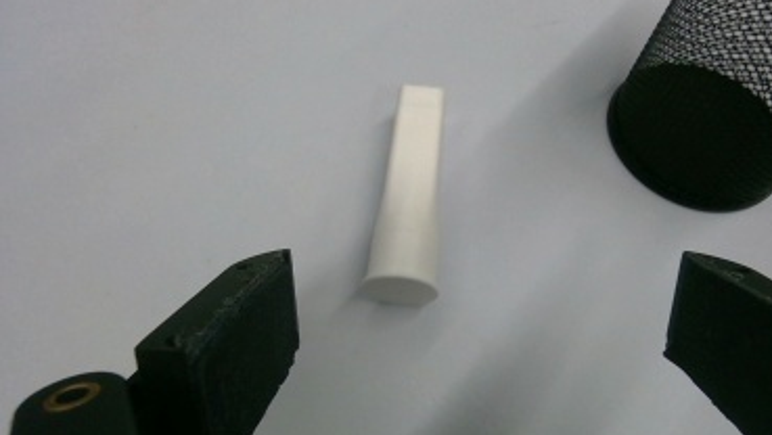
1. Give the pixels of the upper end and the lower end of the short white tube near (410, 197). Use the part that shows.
(423, 85) and (397, 305)
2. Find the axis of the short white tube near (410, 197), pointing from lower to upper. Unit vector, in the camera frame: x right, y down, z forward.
(0.12, -0.84, 0.53)
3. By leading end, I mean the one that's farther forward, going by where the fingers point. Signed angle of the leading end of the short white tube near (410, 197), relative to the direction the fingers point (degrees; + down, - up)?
-43
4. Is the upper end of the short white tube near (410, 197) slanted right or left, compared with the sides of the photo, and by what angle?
right by 7 deg
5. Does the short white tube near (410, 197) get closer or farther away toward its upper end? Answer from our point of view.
farther away
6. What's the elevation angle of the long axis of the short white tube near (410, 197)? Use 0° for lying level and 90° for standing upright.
4 deg
